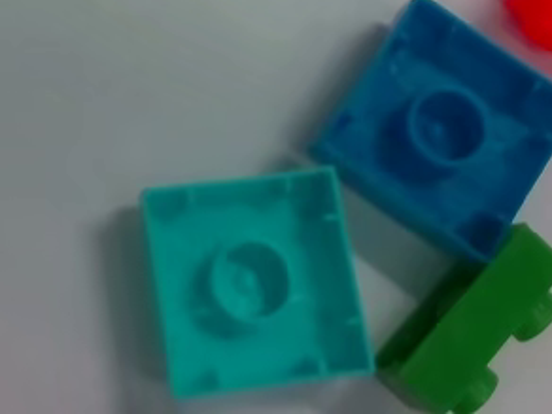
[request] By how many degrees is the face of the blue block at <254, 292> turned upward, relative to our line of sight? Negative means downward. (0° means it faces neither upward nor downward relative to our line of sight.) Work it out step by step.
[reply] Normal (right, down, forward): (0.15, -0.11, -0.98)
Result: 2
